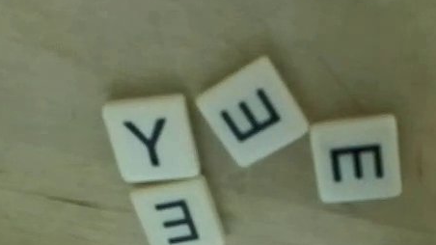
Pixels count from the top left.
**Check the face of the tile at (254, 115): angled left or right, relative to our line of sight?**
Left.

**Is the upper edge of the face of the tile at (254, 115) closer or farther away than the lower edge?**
Closer.

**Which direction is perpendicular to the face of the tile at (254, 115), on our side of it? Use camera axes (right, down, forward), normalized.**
x=-0.19, y=0.35, z=-0.92

